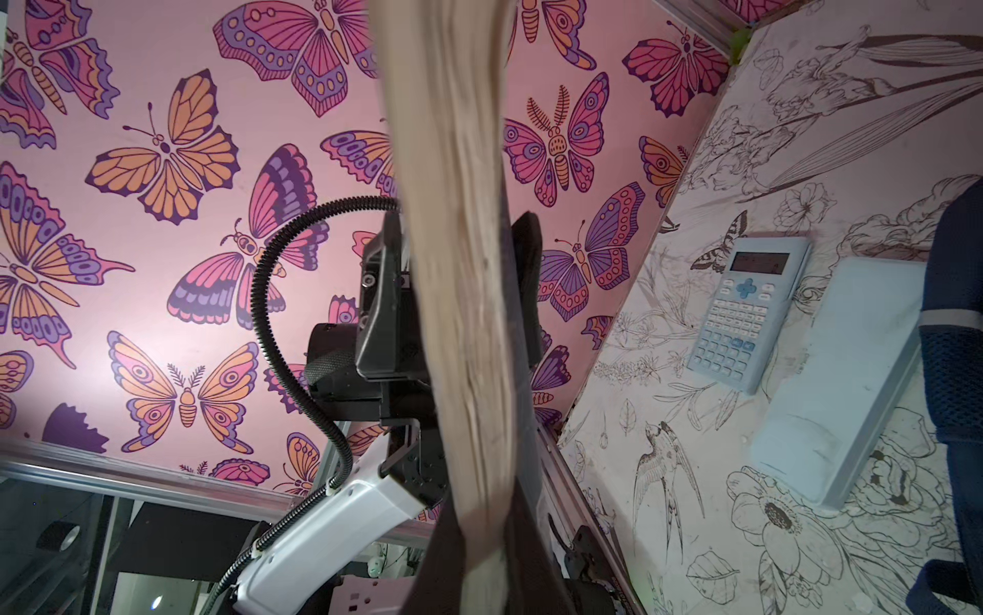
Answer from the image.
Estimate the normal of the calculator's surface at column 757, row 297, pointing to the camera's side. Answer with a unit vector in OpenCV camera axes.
(-0.89, -0.32, -0.33)

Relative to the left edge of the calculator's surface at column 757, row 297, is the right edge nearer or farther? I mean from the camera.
Nearer.

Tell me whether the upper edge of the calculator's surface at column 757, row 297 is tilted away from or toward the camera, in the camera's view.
Away from the camera.

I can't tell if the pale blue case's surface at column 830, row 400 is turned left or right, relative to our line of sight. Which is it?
Left.

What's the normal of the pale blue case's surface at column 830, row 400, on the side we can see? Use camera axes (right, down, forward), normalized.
(-0.89, -0.33, -0.33)

